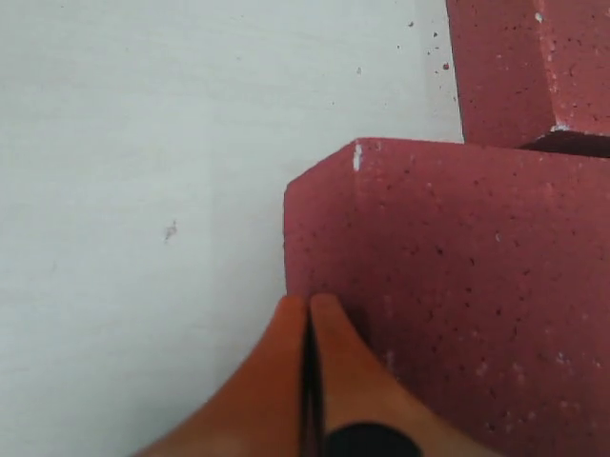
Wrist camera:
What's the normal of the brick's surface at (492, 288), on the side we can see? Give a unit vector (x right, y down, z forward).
(0.37, -0.11, -0.92)

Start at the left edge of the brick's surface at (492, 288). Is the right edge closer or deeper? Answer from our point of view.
deeper

